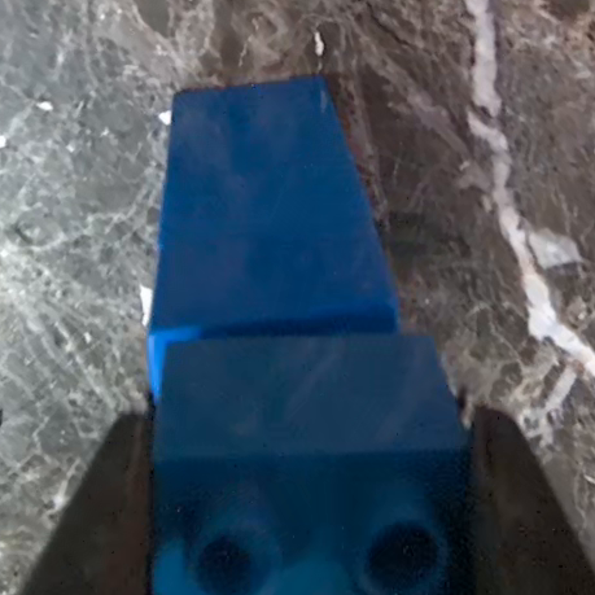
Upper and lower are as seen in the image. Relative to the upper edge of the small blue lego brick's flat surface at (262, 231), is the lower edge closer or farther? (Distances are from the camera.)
Closer.

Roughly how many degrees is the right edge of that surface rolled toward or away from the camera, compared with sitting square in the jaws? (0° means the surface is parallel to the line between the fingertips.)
Toward by 2°.

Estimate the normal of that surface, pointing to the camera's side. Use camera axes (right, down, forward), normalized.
(-0.03, -0.82, -0.58)

